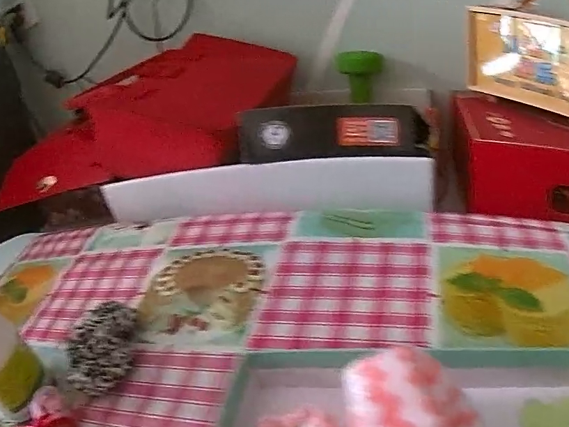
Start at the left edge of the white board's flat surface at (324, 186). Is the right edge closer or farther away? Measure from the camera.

Closer.

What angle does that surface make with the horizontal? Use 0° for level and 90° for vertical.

75°.

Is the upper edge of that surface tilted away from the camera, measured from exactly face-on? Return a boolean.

False

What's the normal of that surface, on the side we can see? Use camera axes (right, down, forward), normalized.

(-0.28, 0.30, -0.91)

